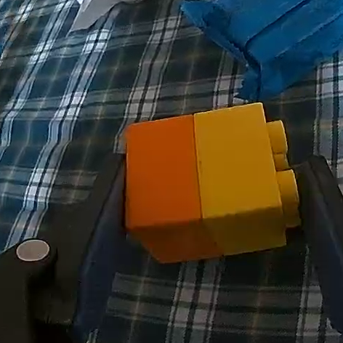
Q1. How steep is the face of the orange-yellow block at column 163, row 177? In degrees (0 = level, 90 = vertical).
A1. 11°

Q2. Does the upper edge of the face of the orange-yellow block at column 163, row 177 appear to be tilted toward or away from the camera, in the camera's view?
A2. away

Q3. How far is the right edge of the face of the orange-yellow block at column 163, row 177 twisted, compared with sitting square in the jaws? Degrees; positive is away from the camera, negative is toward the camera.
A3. -10

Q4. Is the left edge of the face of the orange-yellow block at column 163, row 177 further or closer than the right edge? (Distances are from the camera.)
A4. further

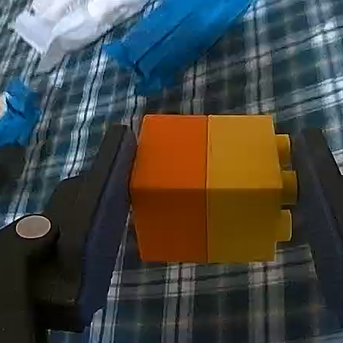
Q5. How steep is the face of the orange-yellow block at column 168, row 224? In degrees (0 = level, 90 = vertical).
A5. 73°

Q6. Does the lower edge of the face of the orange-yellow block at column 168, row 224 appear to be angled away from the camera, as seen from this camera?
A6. yes

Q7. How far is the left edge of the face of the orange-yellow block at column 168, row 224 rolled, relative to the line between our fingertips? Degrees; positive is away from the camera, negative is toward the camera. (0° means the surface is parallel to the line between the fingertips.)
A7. 3

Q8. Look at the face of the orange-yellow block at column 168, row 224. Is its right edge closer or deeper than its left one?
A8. closer

